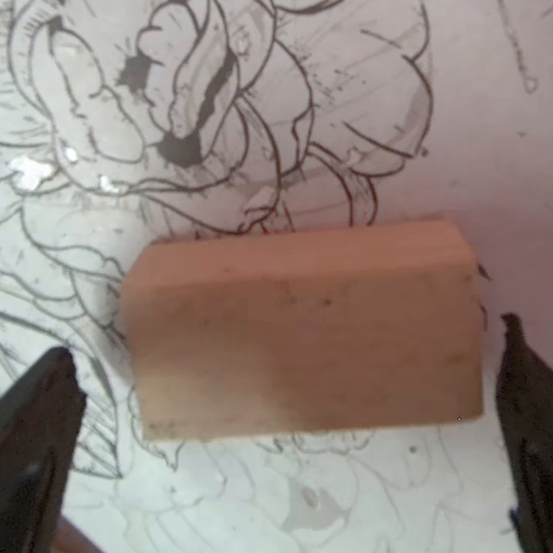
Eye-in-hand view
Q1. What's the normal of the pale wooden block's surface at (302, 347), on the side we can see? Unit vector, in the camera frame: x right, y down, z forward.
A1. (-0.07, 0.49, -0.87)

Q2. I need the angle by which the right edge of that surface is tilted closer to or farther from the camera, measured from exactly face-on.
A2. 2 deg closer.

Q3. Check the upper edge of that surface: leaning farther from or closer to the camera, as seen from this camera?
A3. Closer.

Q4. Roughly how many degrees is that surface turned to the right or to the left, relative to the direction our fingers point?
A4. 3 deg left.

